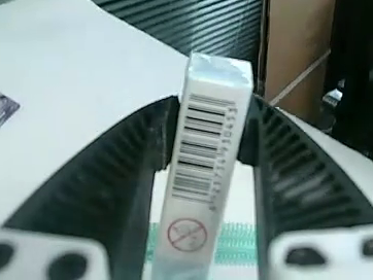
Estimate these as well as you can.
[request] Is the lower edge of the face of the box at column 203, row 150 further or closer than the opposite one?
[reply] further
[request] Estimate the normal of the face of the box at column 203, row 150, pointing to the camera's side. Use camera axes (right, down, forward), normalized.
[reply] (-0.12, 0.52, -0.85)
